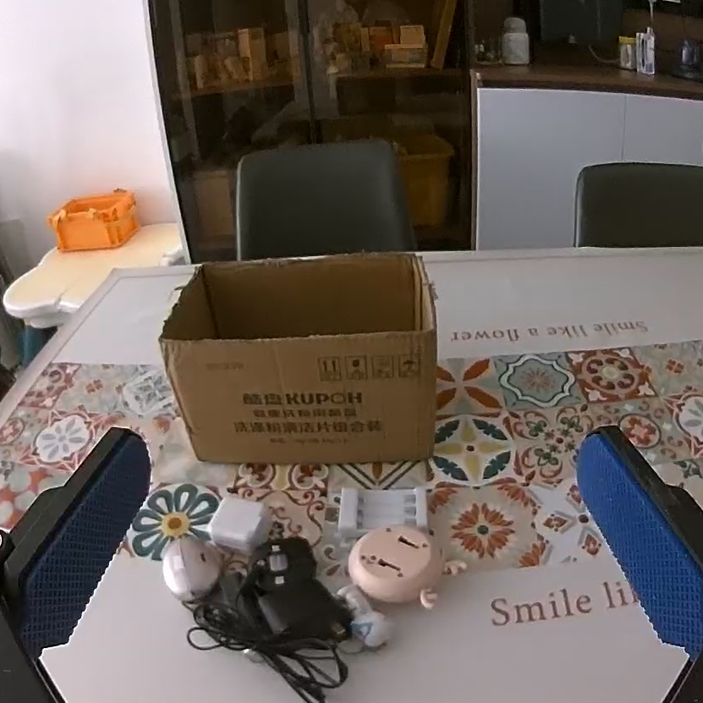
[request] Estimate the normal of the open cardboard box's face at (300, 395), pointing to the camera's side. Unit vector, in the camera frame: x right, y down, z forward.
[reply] (-0.04, 0.60, -0.80)
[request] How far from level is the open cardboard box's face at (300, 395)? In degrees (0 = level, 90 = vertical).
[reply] 89°.
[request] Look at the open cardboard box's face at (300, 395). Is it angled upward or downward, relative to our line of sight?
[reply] Downward.
